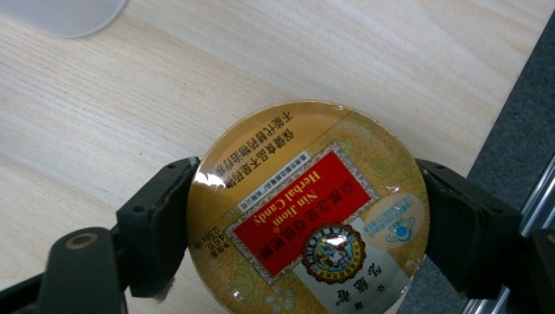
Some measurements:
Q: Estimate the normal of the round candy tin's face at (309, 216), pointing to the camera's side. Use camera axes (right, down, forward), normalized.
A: (0.01, 0.05, -1.00)
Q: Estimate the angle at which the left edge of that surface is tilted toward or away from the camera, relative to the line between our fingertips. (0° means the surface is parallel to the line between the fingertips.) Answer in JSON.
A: {"direction": "none", "degrees": 0}
